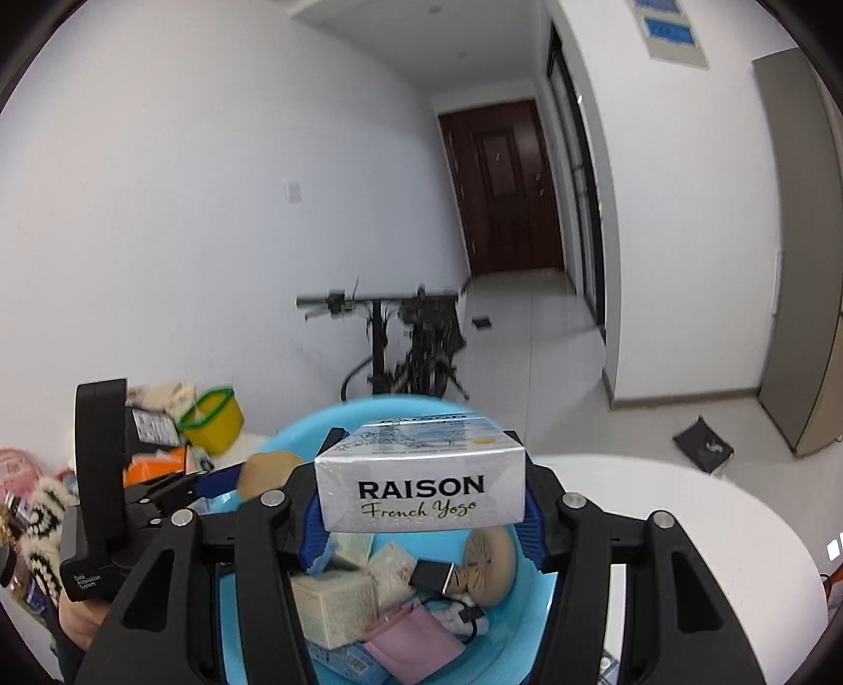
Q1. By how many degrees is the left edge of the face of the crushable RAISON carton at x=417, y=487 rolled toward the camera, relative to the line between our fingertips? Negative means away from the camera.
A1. 1

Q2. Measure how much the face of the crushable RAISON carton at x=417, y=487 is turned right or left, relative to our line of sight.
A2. right by 1 degree

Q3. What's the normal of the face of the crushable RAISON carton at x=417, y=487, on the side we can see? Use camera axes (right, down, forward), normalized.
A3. x=0.03, y=-0.06, z=-1.00

